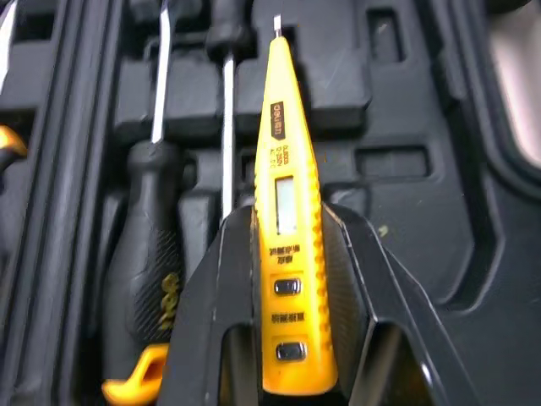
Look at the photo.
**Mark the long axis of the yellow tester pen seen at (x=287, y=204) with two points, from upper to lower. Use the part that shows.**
(x=277, y=15) and (x=296, y=395)

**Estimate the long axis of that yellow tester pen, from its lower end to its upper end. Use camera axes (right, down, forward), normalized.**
(-0.03, -0.92, 0.40)

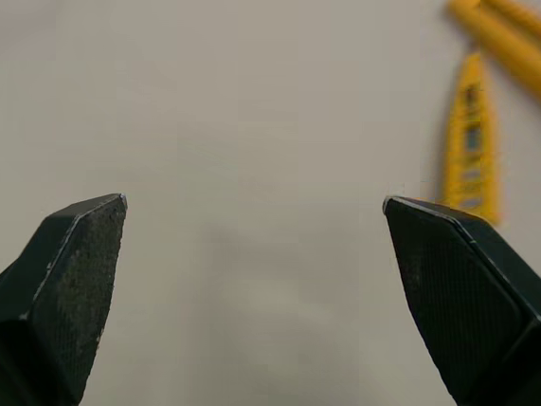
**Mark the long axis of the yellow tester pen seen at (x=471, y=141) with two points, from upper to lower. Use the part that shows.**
(x=472, y=52) and (x=470, y=223)

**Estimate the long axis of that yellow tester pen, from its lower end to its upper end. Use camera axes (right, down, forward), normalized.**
(0.29, -0.74, 0.60)

